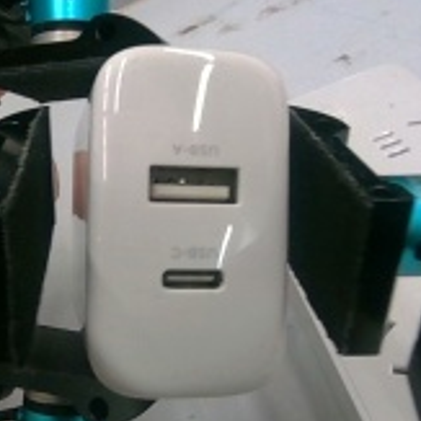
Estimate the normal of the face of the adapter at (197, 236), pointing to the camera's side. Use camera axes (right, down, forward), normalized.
(0.32, 0.06, -0.95)

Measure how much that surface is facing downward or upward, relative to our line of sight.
6° down

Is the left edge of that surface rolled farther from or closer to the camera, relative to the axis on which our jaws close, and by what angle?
9° closer

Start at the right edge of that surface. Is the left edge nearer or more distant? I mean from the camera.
nearer

